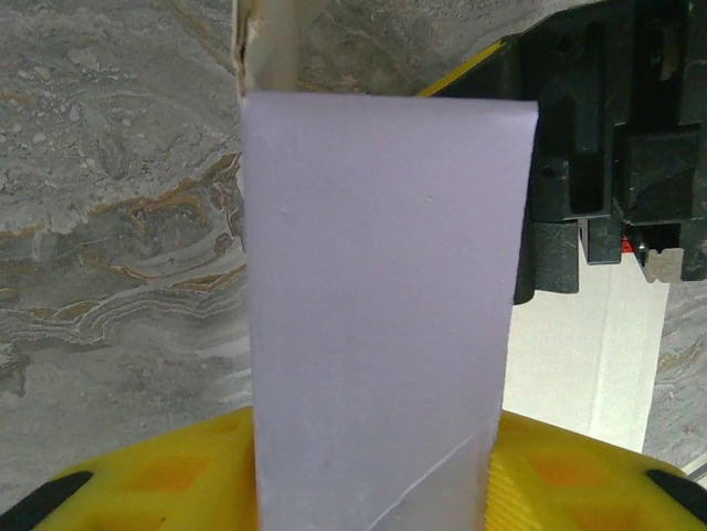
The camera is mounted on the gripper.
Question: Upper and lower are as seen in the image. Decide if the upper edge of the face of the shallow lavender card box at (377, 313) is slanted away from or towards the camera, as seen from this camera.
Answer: Towards.

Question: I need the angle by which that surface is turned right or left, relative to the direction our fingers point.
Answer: Right by 7 degrees.

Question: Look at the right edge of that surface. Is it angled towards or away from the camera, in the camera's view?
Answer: Away.

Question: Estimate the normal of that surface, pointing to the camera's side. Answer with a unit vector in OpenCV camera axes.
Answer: x=0.10, y=0.23, z=-0.97

